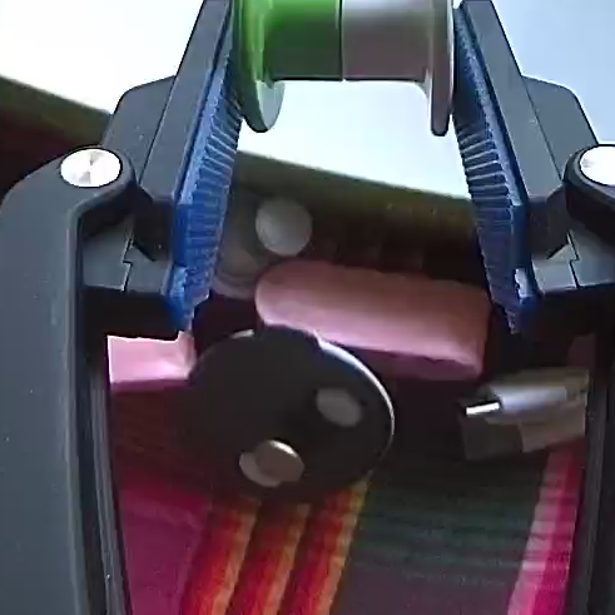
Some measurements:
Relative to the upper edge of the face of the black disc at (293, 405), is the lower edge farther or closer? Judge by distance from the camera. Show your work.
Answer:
Normal (right, down, forward): [-0.26, 0.39, -0.88]
Result: Farther
